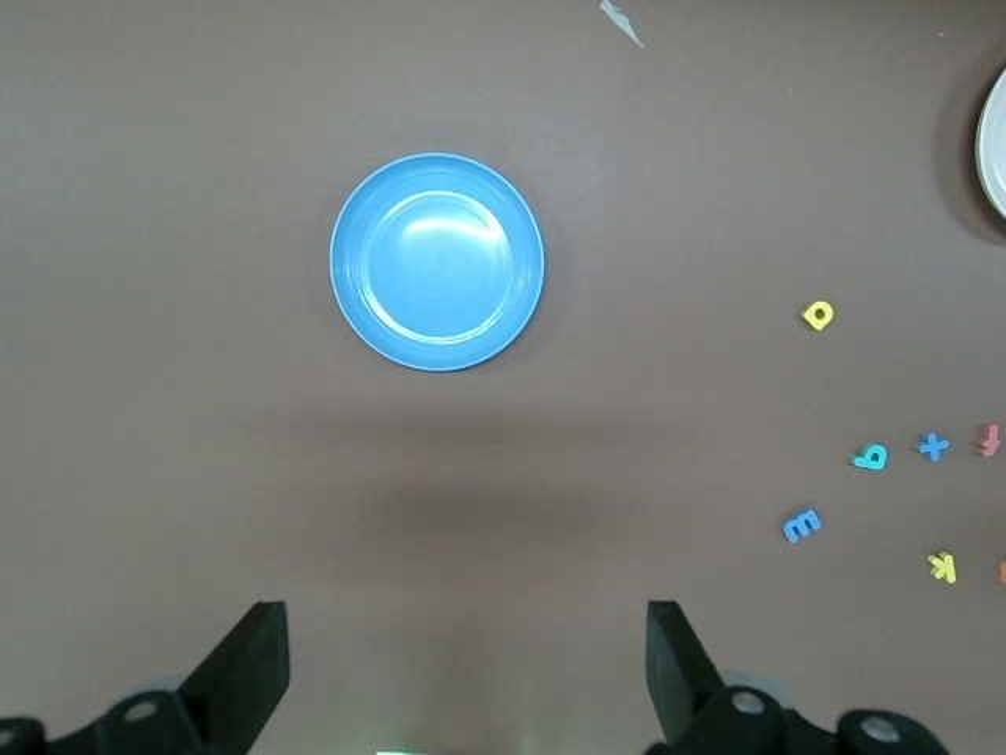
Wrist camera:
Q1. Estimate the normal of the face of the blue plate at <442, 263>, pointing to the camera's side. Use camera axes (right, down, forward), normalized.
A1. (0.02, 0.16, -0.99)

